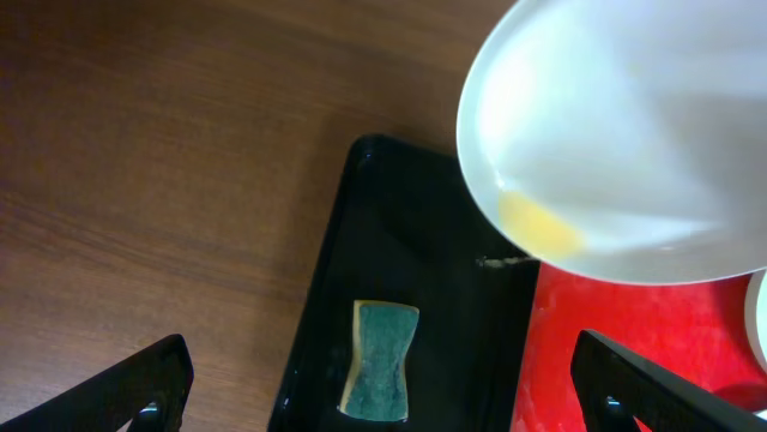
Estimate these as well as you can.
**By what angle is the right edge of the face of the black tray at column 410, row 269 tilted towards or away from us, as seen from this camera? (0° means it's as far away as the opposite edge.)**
12° away

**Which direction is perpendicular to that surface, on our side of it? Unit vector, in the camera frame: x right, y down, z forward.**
x=0.13, y=-0.18, z=-0.97

